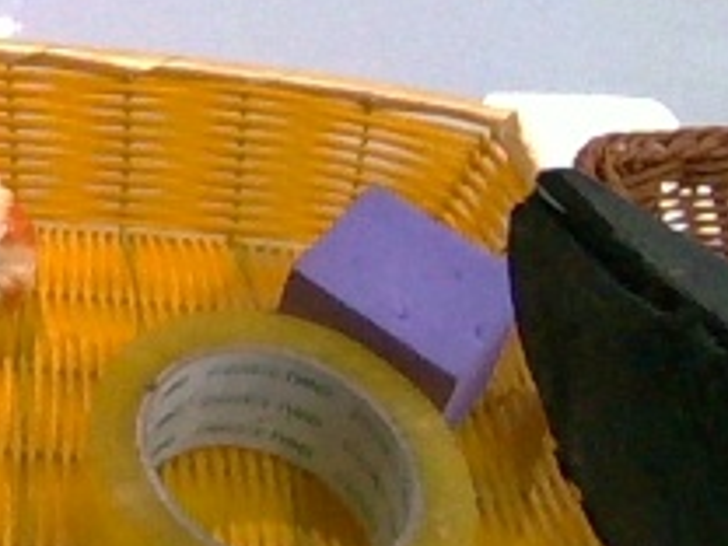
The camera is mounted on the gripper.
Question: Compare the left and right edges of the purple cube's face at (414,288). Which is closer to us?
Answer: Left

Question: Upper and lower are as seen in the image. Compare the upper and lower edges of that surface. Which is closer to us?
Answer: Lower

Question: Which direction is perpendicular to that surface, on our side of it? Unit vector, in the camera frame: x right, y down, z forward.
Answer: [0.27, -0.65, -0.71]

